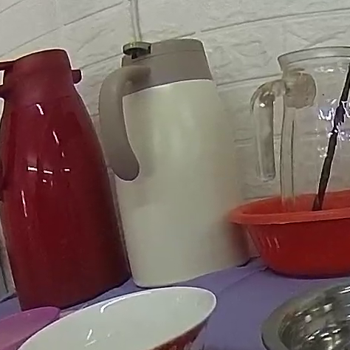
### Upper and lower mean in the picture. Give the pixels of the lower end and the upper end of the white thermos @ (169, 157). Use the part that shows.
(190, 280) and (155, 36)

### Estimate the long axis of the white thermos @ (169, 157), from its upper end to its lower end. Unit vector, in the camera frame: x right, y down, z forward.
[0.19, 0.98, 0.01]

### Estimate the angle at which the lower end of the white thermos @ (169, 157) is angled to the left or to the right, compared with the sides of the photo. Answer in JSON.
{"direction": "right", "degrees": 8}

